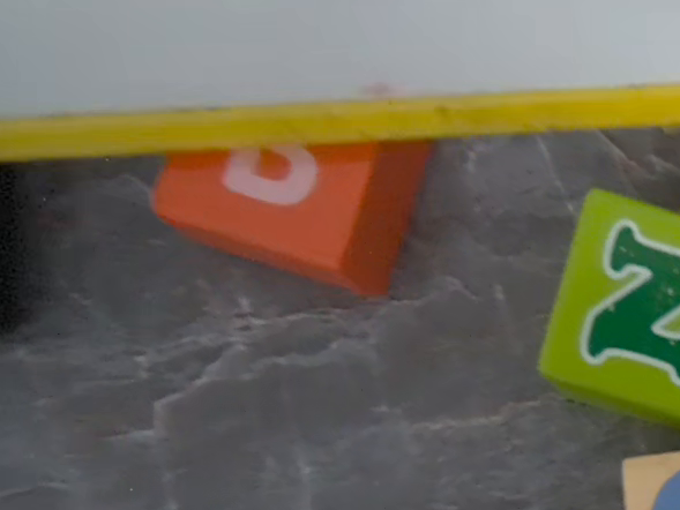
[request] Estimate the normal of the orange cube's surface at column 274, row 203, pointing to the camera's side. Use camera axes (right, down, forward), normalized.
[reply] (-0.43, -0.28, -0.86)
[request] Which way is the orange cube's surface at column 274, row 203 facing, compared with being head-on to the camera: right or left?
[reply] left
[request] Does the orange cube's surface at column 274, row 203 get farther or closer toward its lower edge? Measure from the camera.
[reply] closer
